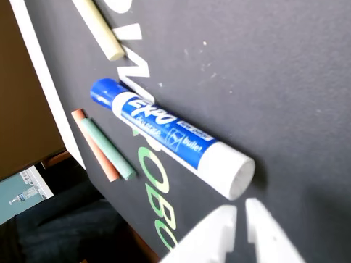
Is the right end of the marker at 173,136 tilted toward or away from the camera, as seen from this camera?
Toward the camera
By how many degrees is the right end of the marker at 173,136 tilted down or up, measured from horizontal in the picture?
33° down
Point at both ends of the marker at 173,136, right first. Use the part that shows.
248,185 and 93,84
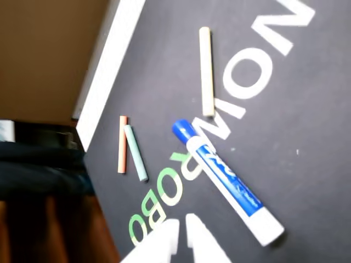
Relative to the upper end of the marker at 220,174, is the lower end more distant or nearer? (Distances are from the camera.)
Nearer
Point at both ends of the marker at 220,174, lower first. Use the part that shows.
275,239 and 176,122
